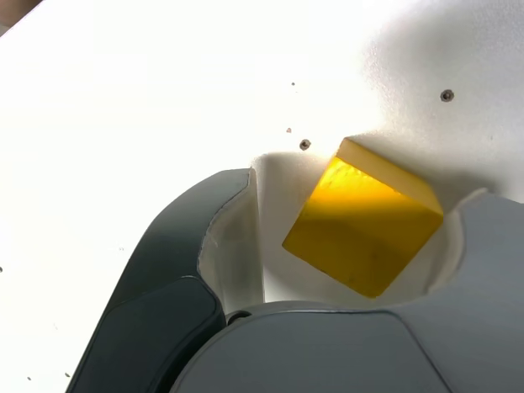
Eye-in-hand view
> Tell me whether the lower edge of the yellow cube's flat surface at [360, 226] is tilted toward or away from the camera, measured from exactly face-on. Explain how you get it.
Normal (right, down, forward): [-0.31, 0.28, -0.91]
Result: Away.
